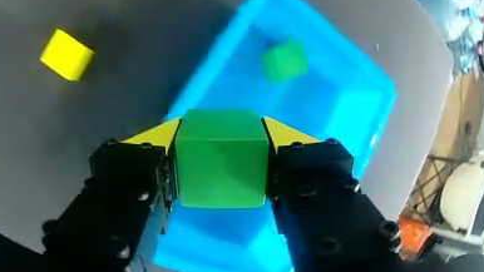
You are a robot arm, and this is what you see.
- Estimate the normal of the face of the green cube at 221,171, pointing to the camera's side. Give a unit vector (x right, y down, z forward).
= x=0.05, y=0.36, z=-0.93
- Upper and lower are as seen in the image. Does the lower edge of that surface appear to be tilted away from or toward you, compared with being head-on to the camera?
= away
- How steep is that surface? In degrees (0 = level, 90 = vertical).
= 18°
